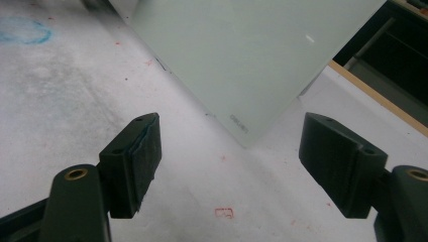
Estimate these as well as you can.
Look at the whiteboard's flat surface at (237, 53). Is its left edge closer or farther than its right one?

Farther

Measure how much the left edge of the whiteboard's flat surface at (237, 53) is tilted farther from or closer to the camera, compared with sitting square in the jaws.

Farther from the camera by 33 deg

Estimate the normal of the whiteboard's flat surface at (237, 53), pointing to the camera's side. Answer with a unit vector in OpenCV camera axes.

[-0.54, 0.10, -0.84]

